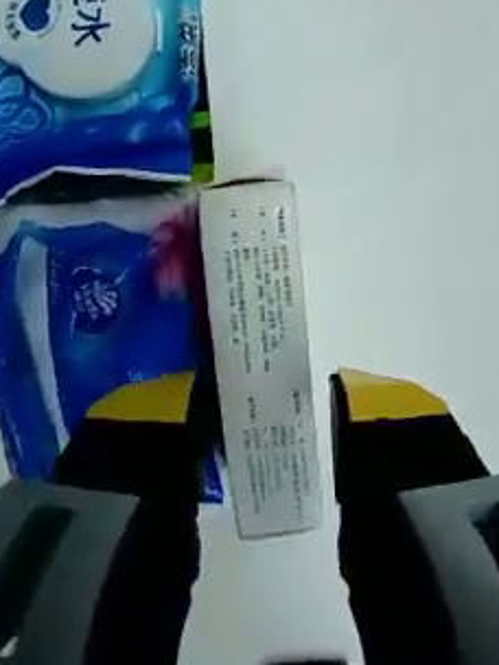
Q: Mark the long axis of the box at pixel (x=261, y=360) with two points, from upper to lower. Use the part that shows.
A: (x=244, y=182) and (x=281, y=535)
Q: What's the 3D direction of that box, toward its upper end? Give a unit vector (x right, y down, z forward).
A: (-0.10, -0.96, -0.25)
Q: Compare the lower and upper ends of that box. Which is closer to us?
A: The upper end.
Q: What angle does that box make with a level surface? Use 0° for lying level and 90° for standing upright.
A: 2 deg.
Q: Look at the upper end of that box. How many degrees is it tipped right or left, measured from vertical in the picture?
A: Left by 6 deg.
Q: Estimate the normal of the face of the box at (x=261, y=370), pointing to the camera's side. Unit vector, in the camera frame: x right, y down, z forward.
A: (0.08, 0.24, -0.97)
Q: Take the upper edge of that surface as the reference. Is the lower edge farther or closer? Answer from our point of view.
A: Farther.
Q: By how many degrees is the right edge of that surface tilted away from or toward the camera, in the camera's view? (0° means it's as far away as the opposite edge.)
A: Away from the camera by 7 deg.
